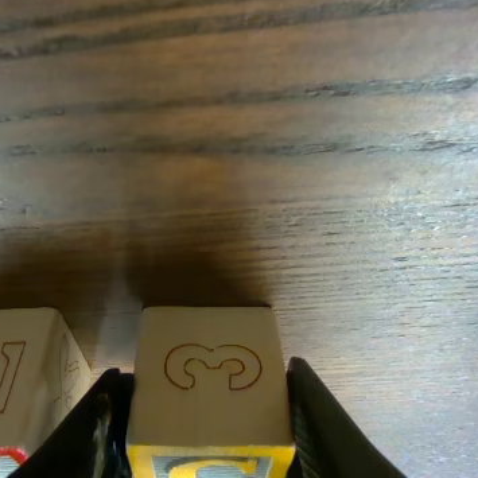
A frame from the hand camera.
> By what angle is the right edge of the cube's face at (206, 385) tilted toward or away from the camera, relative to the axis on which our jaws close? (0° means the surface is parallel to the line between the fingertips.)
0°.
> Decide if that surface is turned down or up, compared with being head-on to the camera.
Up.
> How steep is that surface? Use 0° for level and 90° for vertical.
88°.
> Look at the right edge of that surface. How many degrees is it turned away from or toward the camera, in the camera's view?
2° away from the camera.
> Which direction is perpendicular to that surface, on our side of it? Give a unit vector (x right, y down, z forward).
[0.07, -0.69, -0.72]
